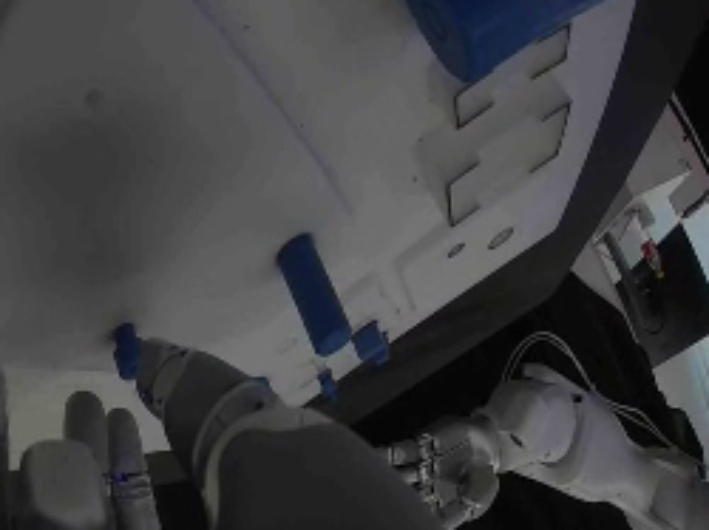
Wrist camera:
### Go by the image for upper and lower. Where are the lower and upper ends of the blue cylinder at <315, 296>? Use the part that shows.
<338, 350> and <290, 242>

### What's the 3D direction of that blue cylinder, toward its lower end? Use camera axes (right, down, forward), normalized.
(0.47, 0.80, -0.37)

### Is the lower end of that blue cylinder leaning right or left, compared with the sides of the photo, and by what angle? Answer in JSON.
{"direction": "right", "degrees": 24}

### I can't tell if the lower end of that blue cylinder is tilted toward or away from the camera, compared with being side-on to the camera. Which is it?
Toward.

